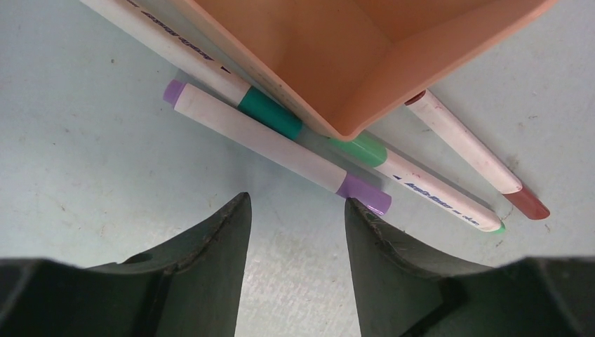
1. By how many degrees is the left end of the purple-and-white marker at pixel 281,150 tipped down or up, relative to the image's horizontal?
Up by 28 deg.
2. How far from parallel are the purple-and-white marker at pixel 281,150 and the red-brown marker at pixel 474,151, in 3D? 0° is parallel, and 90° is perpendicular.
8 deg.
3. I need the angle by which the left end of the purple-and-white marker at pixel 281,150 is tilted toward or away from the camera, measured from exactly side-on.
Toward by 13 deg.
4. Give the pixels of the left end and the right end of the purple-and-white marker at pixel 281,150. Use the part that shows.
166,88 and 389,207
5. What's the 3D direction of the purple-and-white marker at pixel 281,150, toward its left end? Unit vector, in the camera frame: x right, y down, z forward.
x=-0.85, y=-0.45, z=-0.27
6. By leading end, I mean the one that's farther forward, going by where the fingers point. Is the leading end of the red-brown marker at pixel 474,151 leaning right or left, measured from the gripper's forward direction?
Left.
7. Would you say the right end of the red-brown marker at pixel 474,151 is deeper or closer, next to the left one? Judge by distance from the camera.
Deeper.
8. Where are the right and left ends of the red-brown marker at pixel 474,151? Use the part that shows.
544,218 and 414,94
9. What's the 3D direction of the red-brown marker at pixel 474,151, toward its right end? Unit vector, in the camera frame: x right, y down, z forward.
x=0.78, y=0.57, z=0.26
